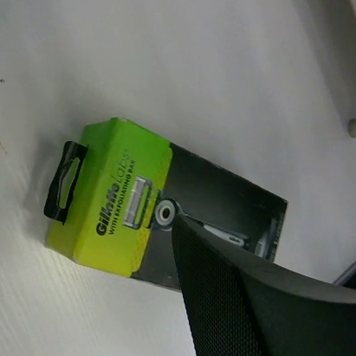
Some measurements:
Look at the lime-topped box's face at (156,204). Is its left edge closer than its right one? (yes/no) yes
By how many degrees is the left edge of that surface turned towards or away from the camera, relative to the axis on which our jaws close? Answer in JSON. {"direction": "towards", "degrees": 25}
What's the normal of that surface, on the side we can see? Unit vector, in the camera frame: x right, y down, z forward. x=0.65, y=0.01, z=-0.76
